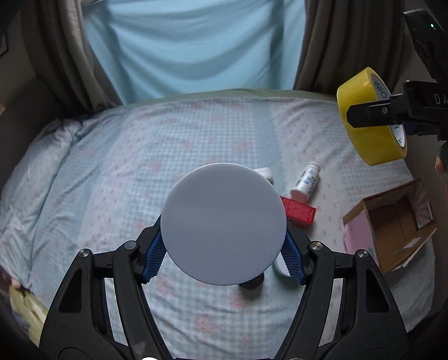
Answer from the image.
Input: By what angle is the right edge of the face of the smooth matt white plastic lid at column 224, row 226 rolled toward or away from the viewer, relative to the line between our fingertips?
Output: 0°
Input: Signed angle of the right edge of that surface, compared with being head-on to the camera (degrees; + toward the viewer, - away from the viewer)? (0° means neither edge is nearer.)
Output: -1
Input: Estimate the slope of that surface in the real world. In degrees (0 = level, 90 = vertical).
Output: 21°
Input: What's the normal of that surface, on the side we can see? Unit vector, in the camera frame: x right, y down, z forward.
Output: [0.01, -0.20, -0.98]
